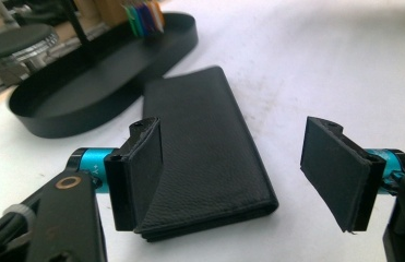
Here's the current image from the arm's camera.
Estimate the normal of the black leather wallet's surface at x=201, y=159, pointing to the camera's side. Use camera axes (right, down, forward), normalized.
x=-0.16, y=-0.70, z=-0.69

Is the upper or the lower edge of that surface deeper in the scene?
The upper edge

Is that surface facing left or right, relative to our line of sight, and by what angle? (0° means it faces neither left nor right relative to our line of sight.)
Left by 12 degrees

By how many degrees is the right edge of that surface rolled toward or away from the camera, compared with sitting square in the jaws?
Toward the camera by 8 degrees

